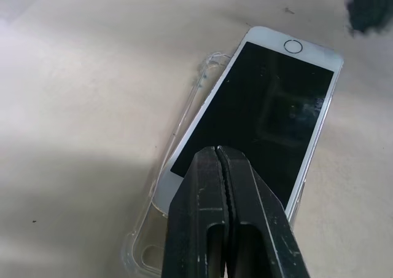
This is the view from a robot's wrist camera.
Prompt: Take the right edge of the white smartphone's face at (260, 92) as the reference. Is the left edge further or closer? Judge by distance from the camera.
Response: Closer.

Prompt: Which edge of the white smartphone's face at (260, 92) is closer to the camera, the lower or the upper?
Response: Lower.

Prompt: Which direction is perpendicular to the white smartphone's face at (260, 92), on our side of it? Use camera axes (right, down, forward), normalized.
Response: (0.10, -0.39, -0.92)

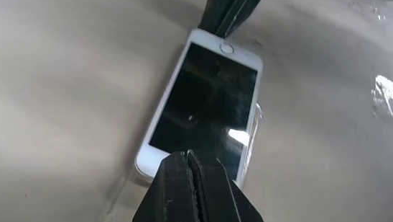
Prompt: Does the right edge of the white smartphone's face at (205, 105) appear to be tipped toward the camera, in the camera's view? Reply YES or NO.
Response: NO

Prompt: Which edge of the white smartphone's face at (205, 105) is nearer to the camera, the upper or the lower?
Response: Lower.

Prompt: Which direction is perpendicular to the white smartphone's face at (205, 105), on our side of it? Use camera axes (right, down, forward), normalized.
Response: (0.28, -0.58, -0.77)

